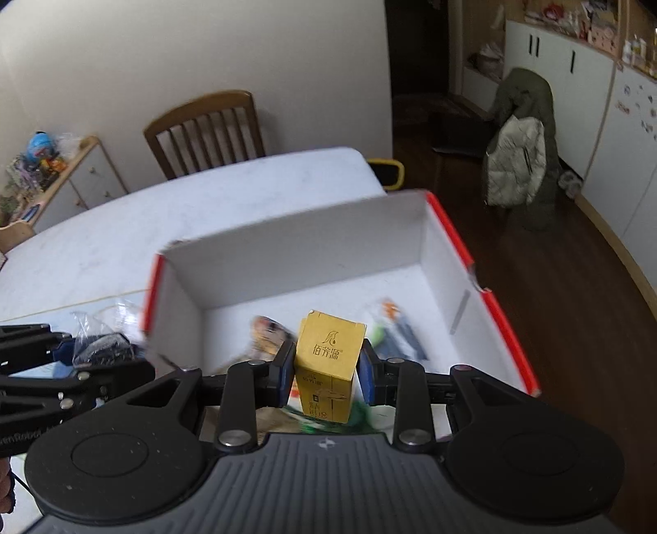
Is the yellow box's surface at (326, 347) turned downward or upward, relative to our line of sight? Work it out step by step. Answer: Normal (right, down, forward): (-0.05, -0.49, -0.87)
Result: upward
